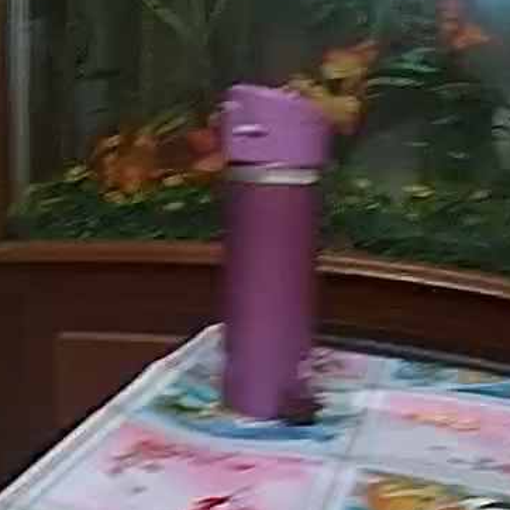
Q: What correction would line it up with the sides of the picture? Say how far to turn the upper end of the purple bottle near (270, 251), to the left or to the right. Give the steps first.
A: Ends: upper (275, 86); lower (264, 418)
Result: Turn it 2 degrees to the left.
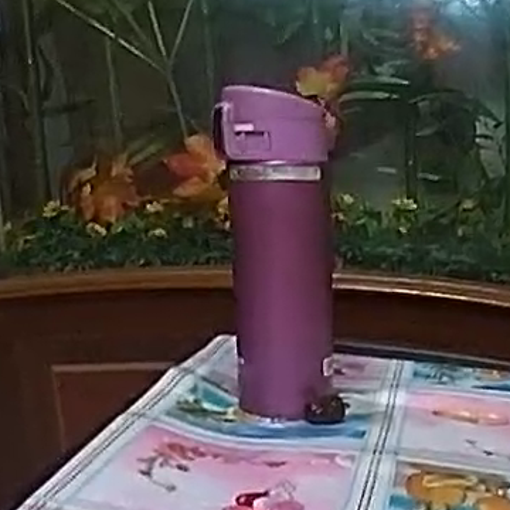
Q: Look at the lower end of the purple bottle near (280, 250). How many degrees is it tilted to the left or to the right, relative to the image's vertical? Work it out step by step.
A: Ends: lower (285, 419); upper (271, 85)
Result: 2 degrees to the right.
